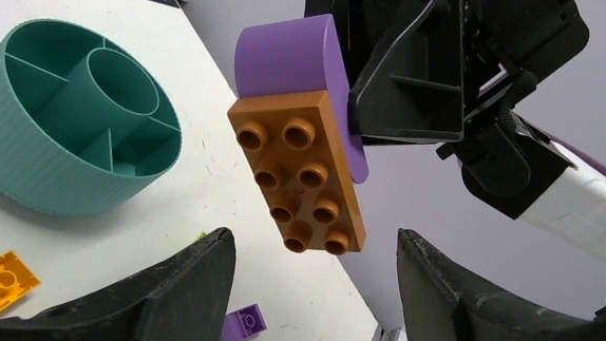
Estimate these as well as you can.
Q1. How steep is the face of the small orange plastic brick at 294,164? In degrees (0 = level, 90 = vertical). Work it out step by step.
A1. Normal (right, down, forward): [-0.25, 0.60, -0.76]
Up: [0.77, -0.49, -0.41]
Result: 80 degrees.

